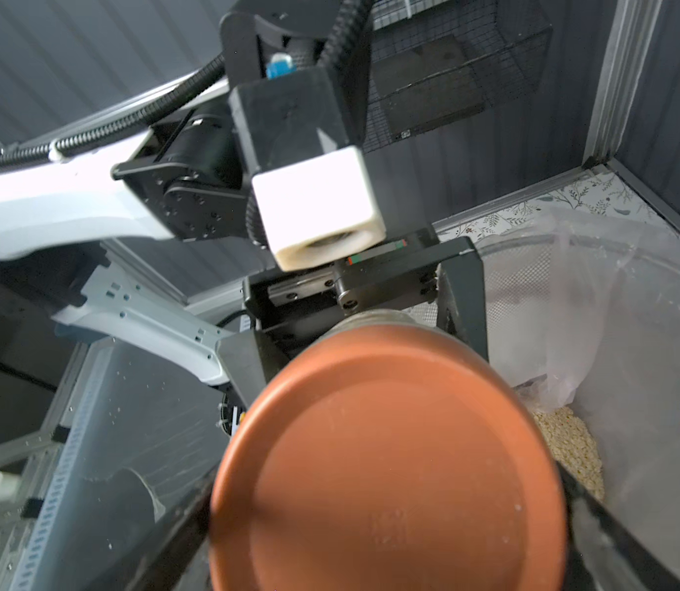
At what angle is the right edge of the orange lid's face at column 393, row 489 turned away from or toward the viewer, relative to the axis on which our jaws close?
1° toward
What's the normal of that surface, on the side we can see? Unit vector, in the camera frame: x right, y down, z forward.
[-0.18, 0.05, -0.98]
